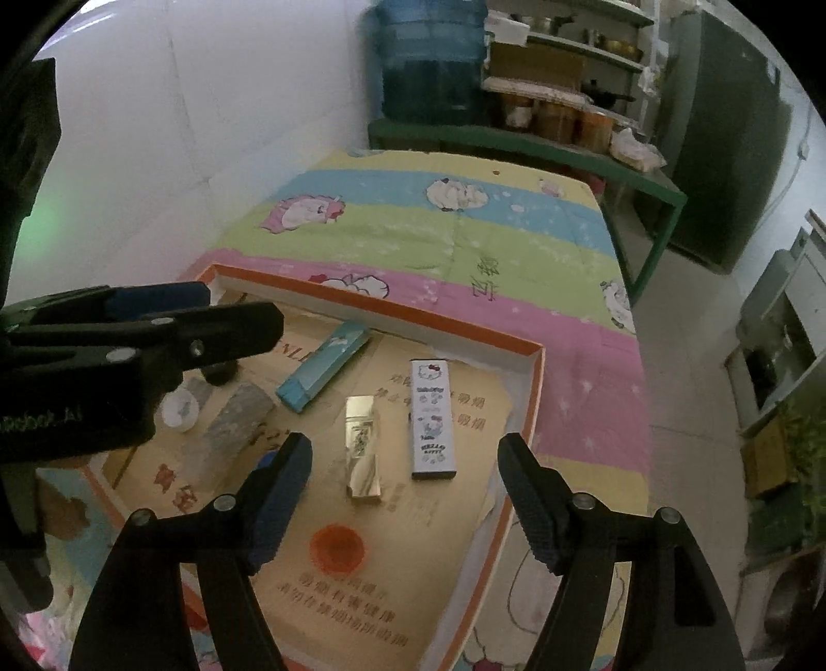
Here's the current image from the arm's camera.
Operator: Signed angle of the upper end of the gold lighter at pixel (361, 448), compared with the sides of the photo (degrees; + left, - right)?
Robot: 5
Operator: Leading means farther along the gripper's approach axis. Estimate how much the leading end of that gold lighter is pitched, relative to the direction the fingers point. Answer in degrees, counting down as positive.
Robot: -41
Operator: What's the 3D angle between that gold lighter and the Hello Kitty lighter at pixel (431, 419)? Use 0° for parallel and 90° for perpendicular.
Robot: 9 degrees.
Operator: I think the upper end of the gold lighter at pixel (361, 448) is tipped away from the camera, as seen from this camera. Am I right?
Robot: Yes.
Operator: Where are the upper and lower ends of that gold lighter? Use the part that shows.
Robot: (357, 395) and (367, 500)
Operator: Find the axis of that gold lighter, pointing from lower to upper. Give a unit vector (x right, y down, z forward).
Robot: x=-0.15, y=-0.79, z=0.59
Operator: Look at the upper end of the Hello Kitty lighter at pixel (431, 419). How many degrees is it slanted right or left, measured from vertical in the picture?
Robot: 3 degrees left.
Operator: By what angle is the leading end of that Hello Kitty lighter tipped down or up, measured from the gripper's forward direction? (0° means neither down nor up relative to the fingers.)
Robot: 37 degrees up.
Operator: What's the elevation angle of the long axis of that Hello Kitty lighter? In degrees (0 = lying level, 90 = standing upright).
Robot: 1 degree.
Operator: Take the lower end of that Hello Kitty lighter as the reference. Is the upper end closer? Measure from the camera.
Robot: No.
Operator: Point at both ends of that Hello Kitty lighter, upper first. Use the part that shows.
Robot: (428, 359) and (434, 478)
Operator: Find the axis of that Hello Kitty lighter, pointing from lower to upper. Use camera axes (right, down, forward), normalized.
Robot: x=-0.01, y=-0.76, z=0.65
